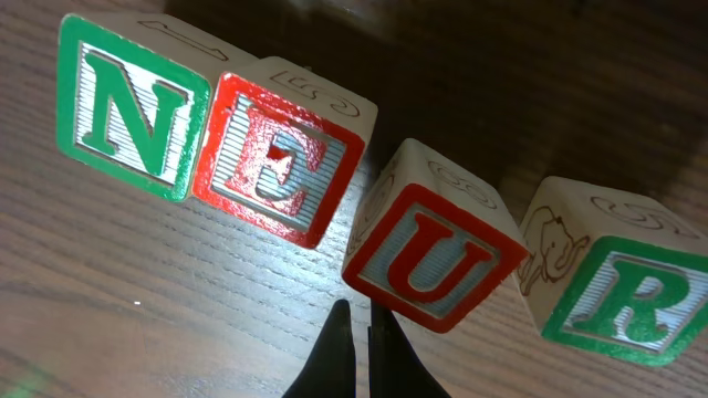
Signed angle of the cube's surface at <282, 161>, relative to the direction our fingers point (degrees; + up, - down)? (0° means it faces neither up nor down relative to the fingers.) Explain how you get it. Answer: Normal (right, down, forward): x=-0.12, y=0.42, z=-0.90
Fingers: x=0.00, y=-0.42, z=0.91
Result: 0
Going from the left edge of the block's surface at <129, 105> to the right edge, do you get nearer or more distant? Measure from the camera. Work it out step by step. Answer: Normal (right, down, forward): x=-0.12, y=0.41, z=-0.90
Result: Nearer.
